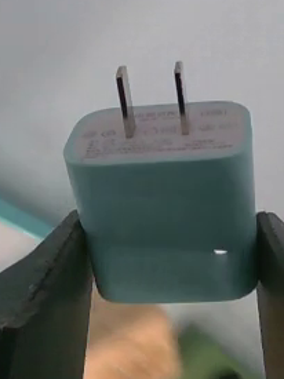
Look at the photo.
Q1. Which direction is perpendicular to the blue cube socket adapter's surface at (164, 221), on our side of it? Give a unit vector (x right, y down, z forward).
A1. [-0.11, 0.49, -0.86]

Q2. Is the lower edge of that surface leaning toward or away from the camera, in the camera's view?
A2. Away from the camera

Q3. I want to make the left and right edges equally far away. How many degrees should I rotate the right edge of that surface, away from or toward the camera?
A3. Turn it away from the camera by 5°

